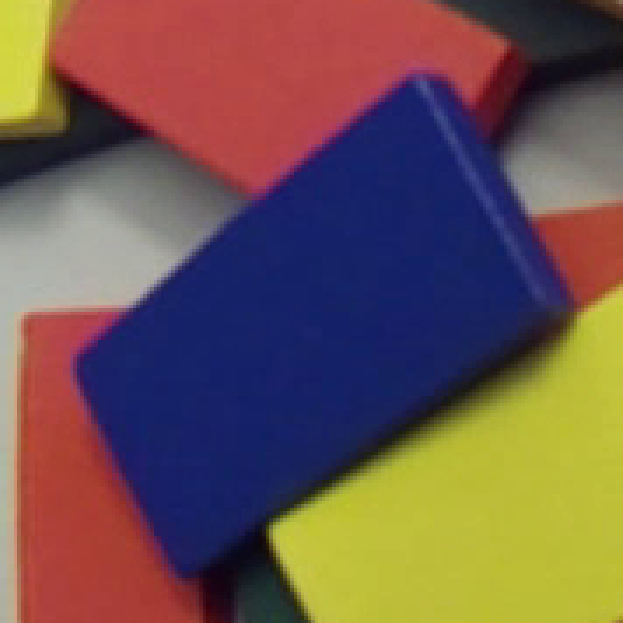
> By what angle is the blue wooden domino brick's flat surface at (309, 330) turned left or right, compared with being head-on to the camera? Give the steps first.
Normal (right, down, forward): (-0.53, 0.07, -0.85)
Result: 32 deg left
